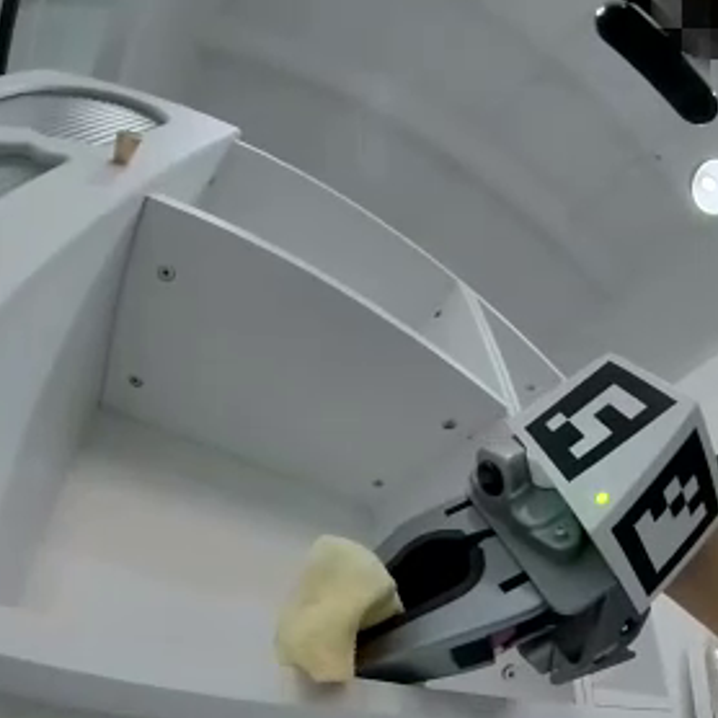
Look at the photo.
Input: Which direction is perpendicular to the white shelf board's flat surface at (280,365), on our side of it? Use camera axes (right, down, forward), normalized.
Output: (0.02, 0.55, -0.83)
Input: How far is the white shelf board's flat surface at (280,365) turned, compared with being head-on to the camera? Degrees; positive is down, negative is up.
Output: 35
